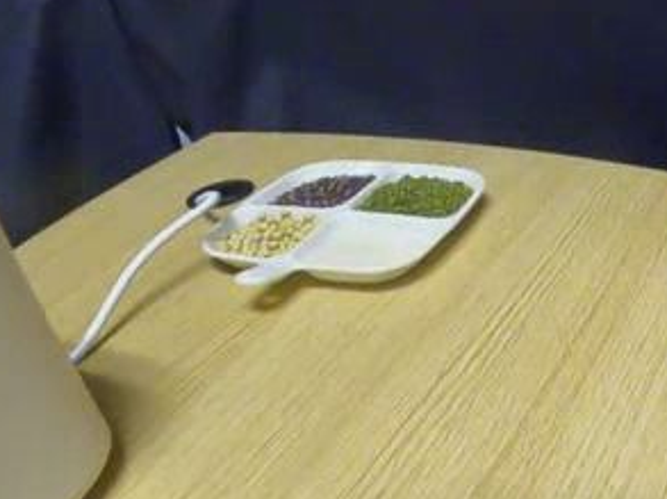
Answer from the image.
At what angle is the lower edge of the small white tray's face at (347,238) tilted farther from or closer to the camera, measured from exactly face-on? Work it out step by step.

Normal (right, down, forward): x=-0.21, y=-0.84, z=-0.49
Result: Closer by 61°.

